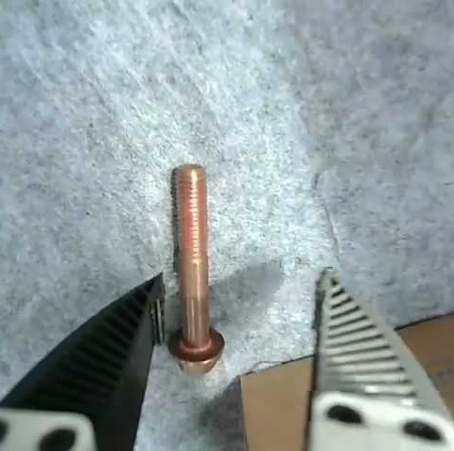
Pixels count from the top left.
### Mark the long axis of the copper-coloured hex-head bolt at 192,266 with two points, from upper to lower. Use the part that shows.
189,164 and 196,374

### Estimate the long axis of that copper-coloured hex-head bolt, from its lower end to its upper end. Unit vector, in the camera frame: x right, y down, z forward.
(0.00, -0.91, -0.41)

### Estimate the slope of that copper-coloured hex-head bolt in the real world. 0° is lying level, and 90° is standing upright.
2 deg.

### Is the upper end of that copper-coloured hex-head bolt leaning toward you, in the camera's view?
Yep.

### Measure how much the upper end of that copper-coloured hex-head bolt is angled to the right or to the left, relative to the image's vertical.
Left by 2 deg.

